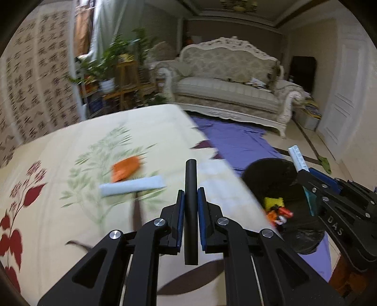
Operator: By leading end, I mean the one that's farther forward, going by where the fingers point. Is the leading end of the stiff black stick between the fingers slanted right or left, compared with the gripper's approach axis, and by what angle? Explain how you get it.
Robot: Ends: upper [192, 159]; lower [190, 265]
Axis, lower to upper (right, down, forward): [0.02, -0.76, 0.65]
Fingers: [0.00, -0.23, 0.97]
Result: 1° right
